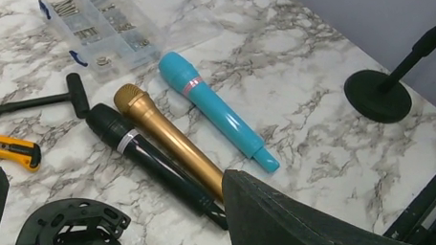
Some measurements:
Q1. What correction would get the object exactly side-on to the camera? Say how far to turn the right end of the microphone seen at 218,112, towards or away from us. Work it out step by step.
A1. Ends: right 276,169; left 162,57
Axis, left to right (right, down, forward): [0.69, 0.71, -0.15]
Result: turn it 10° away from us

